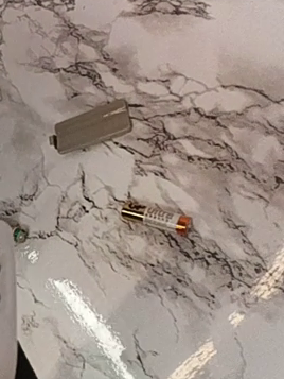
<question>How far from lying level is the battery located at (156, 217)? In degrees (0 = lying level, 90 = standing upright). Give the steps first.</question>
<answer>Ends: right (190, 226); left (121, 208)
Axis, left to right (right, down, forward): x=0.87, y=0.19, z=-0.46
Up: x=-0.41, y=-0.18, z=-0.90
Result: 2 degrees.</answer>
